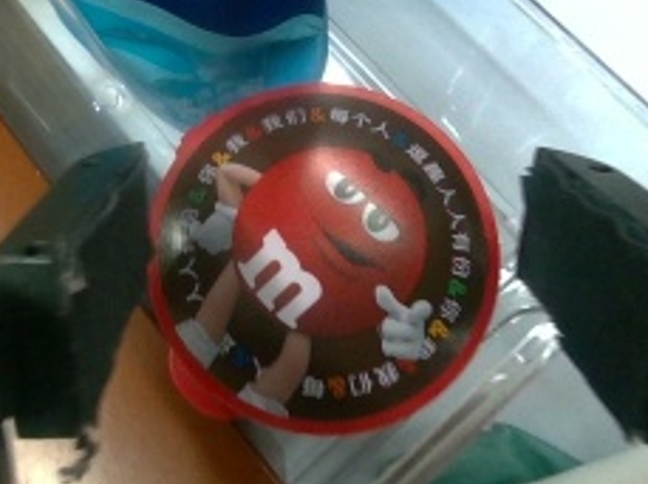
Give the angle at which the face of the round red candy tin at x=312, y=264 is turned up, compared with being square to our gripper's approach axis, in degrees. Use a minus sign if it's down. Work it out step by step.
Normal (right, down, forward): (0.09, -0.13, -0.99)
Fingers: (-0.08, -0.43, 0.90)
Result: 33
